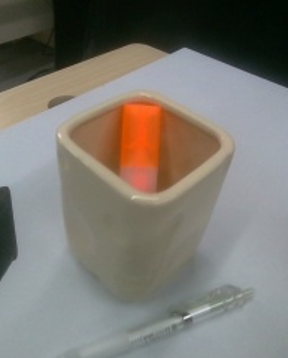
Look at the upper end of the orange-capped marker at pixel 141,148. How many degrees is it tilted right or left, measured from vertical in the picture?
right by 3°
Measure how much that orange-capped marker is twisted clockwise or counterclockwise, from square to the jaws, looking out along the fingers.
clockwise by 3°
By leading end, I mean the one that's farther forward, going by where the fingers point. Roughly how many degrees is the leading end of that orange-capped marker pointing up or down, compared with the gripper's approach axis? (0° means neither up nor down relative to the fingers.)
up by 75°
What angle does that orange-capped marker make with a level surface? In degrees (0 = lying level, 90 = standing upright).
49°
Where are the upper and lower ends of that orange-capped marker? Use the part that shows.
143,103 and 138,191
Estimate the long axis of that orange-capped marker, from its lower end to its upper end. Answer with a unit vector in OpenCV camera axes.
(0.06, -1.00, -0.05)
